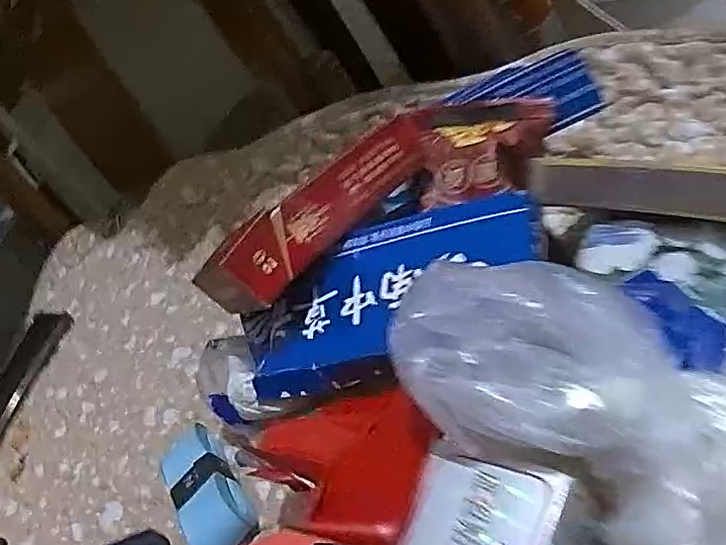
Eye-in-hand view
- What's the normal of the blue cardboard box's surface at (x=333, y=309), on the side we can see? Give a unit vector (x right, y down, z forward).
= [-0.54, -0.44, -0.71]
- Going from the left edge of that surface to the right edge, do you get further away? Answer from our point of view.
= No
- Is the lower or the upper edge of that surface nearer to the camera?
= Lower
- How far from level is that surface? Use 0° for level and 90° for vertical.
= 16°
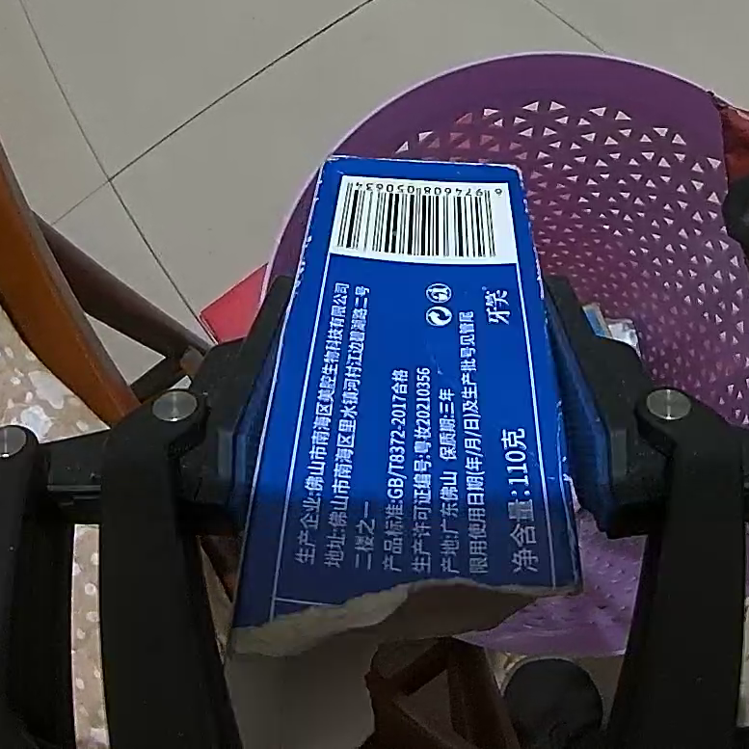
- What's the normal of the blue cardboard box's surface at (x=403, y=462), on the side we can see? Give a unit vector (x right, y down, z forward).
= [0.01, -0.59, -0.81]
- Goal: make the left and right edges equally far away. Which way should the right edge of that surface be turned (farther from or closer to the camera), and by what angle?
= Turn it 3° closer to the camera
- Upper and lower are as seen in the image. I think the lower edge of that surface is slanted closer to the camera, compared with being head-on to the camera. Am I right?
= Yes
